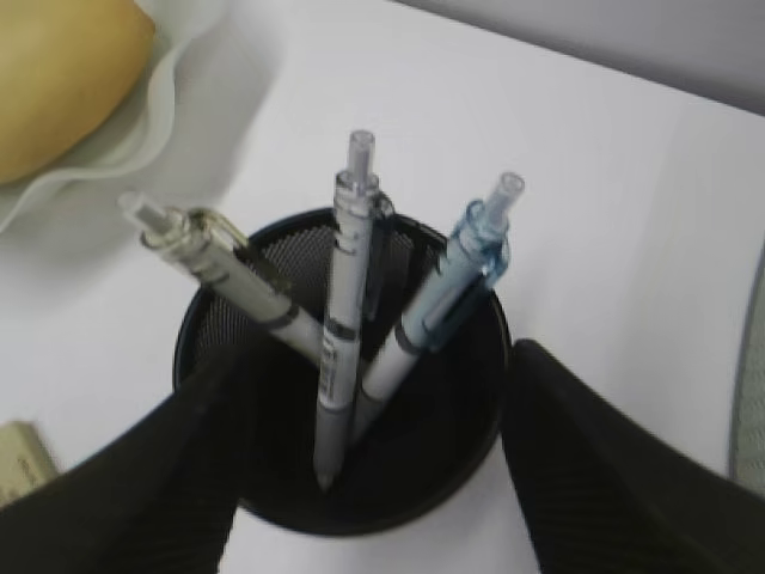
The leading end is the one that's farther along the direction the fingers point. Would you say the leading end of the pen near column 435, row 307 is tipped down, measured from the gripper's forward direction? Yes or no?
yes
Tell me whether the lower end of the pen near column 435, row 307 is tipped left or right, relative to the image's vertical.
left
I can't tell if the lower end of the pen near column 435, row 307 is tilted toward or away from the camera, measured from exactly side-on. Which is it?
away
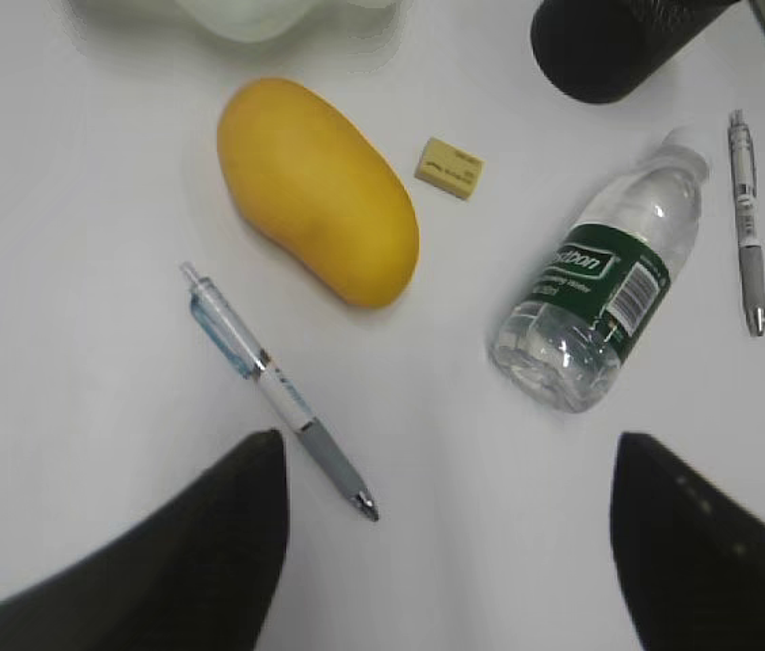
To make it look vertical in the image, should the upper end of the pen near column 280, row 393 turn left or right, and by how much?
turn it 39 degrees right
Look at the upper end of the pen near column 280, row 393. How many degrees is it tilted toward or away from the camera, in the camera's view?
1 degree away
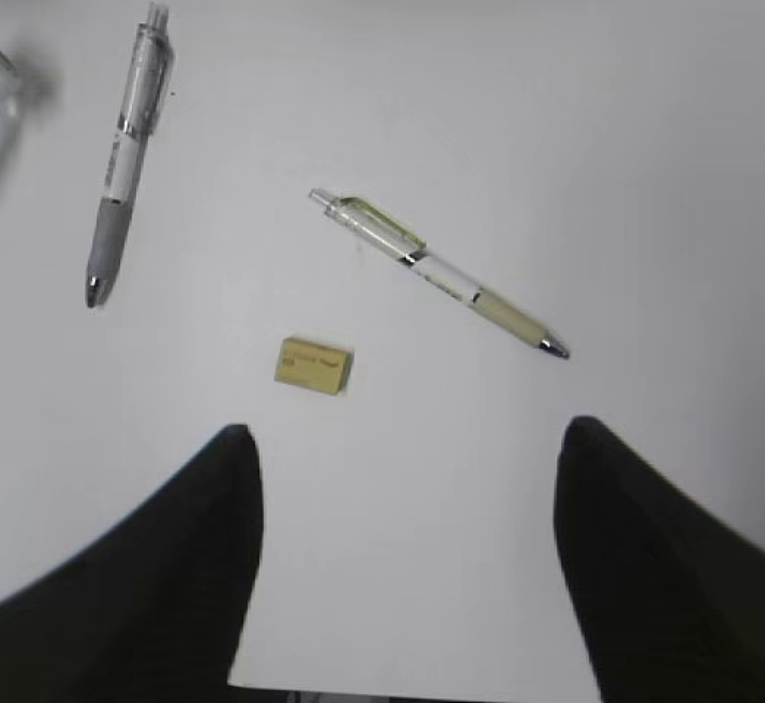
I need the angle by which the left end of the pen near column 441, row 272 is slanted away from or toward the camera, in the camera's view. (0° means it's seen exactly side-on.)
1 degree toward
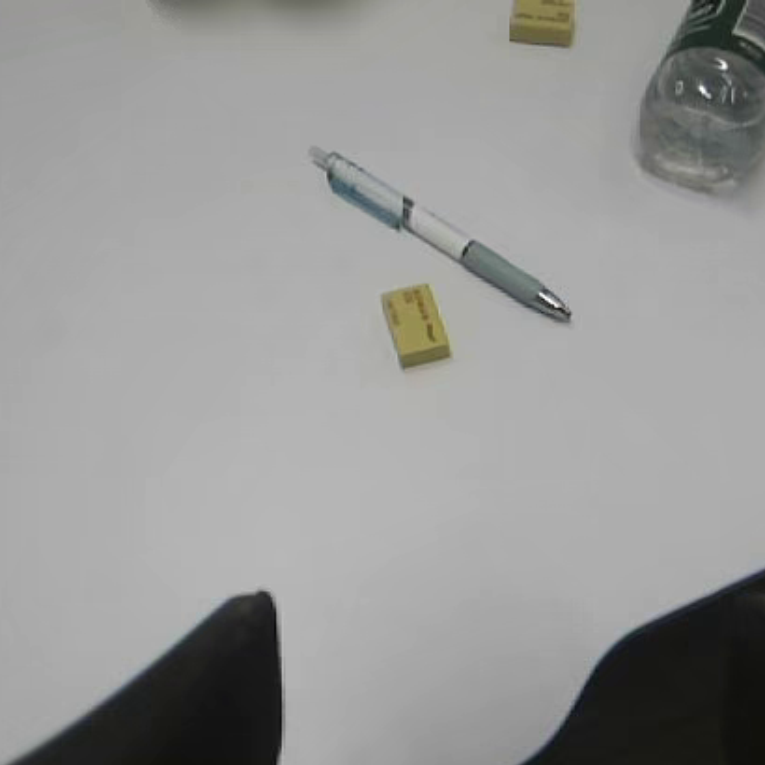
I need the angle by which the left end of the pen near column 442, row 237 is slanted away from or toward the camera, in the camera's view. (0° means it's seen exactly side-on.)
24 degrees away
